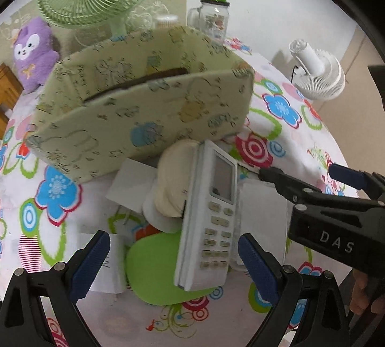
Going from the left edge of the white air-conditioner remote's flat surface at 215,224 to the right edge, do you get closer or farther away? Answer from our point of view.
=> farther away
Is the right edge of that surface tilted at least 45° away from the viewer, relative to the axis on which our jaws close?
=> nope
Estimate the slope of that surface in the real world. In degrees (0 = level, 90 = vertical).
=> 33°
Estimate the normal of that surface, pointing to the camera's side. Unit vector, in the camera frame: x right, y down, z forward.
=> (0.63, -0.24, -0.74)
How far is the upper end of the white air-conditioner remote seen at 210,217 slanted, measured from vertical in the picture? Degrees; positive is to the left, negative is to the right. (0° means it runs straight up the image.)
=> -6
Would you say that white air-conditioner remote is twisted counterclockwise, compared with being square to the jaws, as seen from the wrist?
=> nope
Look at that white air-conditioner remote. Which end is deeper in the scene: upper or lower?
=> upper
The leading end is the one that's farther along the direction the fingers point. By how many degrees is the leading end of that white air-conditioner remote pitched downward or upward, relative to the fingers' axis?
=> 57° up
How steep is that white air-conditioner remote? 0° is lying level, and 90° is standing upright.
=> 1°
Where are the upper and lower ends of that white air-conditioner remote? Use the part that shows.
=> 215,140 and 199,292
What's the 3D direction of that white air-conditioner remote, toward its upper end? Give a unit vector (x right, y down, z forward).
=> (0.11, -0.91, 0.39)
